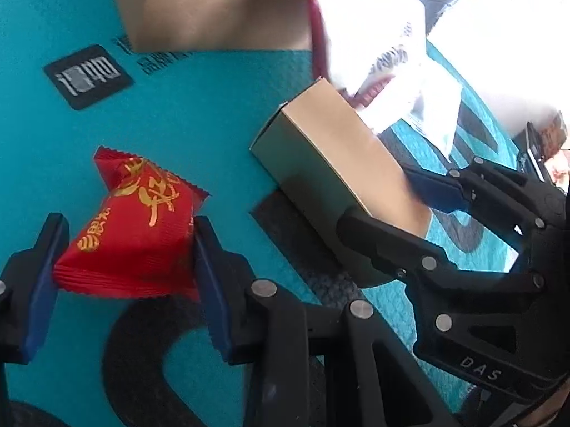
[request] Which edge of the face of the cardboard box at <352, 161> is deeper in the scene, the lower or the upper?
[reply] the upper edge
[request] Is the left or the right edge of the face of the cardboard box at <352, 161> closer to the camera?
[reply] the left edge
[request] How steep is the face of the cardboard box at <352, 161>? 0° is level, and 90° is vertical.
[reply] 1 degree
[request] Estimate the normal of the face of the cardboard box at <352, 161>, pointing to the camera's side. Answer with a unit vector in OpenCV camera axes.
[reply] x=0.51, y=-0.34, z=-0.79
